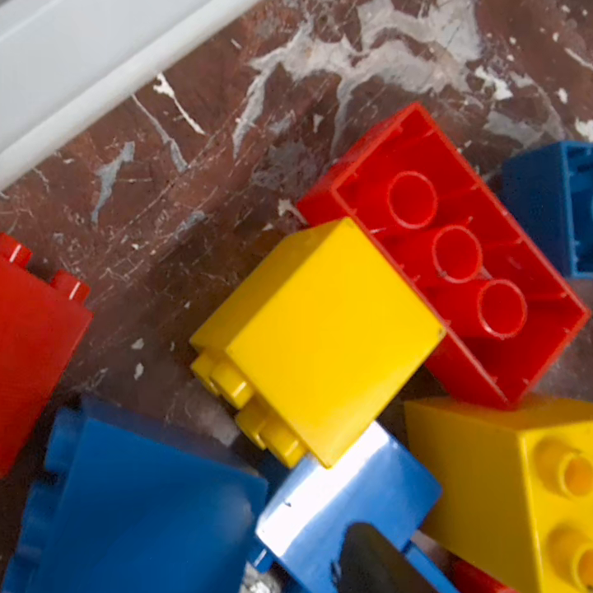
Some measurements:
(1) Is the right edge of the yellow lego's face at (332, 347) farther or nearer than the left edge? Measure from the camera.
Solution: farther
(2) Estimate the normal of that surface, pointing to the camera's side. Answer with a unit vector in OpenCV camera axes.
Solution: x=0.43, y=-0.03, z=-0.90
